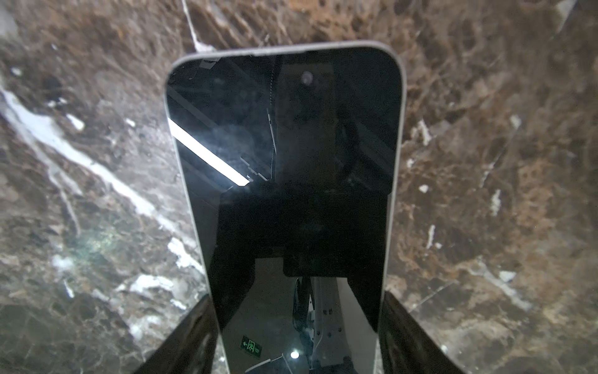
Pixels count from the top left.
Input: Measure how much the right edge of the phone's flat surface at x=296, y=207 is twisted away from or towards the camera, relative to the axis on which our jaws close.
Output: 0 deg
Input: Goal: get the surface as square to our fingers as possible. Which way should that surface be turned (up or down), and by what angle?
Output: turn it 10 deg down
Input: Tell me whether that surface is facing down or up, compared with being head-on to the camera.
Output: down
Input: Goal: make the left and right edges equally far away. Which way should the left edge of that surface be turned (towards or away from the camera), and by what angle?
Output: turn it 1 deg towards the camera
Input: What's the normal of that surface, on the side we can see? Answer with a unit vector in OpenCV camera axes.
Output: (0.00, 0.30, -0.96)
